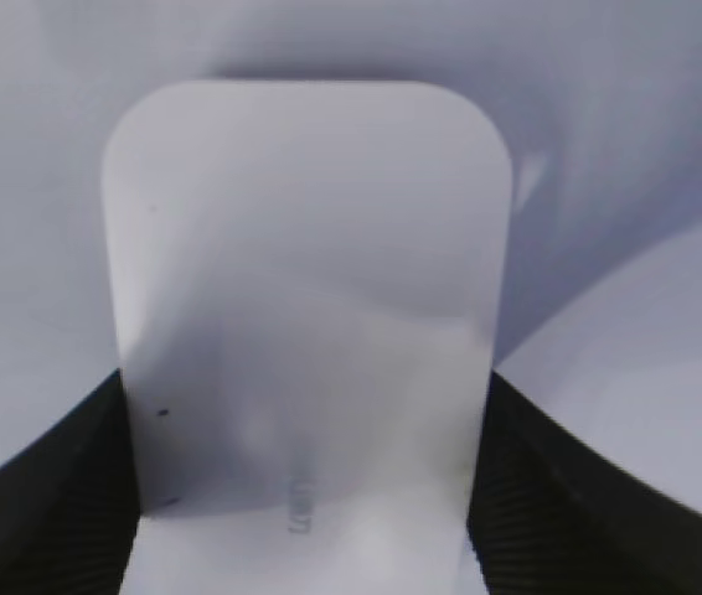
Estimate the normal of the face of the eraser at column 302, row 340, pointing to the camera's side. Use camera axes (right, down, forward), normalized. [0.05, 0.38, -0.92]
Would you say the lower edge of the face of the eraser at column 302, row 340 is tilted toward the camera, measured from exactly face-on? No
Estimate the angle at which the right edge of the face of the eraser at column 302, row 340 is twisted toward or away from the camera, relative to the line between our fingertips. Toward by 2°
